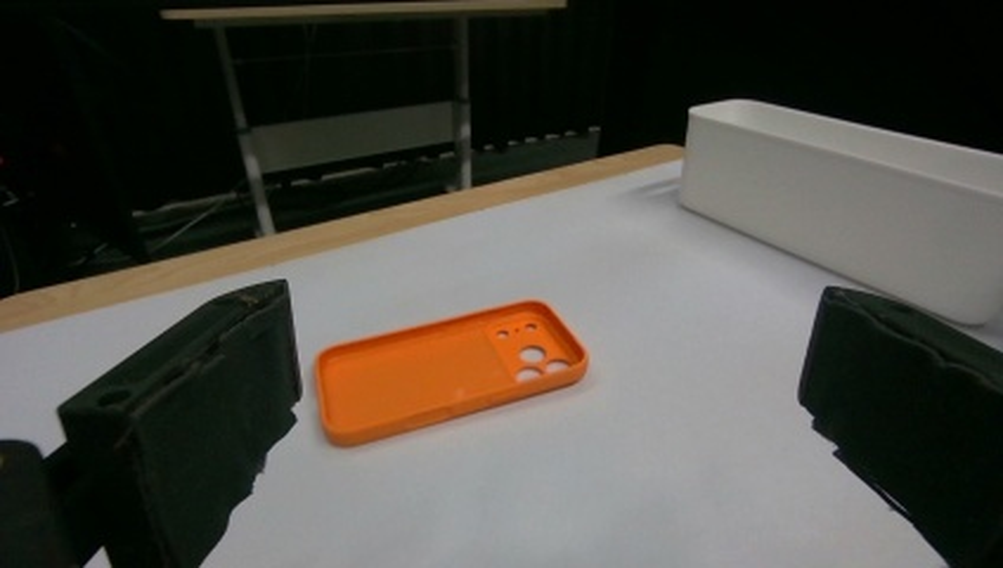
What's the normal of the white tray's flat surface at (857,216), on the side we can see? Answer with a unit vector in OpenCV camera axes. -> x=-0.82, y=0.35, z=-0.45
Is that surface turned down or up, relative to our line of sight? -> Down.
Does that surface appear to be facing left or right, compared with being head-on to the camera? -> Left.
